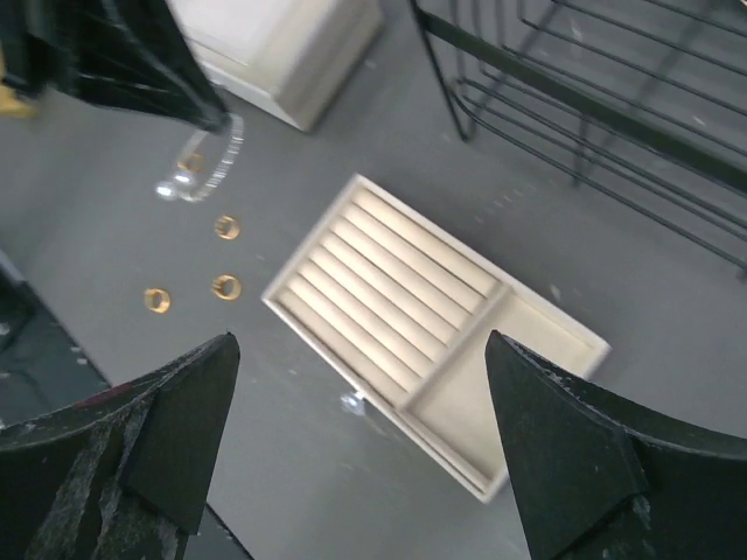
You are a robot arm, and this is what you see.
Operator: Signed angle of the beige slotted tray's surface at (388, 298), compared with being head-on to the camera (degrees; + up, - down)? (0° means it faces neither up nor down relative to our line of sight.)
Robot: 11
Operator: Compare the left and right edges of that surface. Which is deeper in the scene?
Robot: Left
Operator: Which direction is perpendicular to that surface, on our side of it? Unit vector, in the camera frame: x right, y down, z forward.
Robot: x=-0.30, y=-0.22, z=-0.93
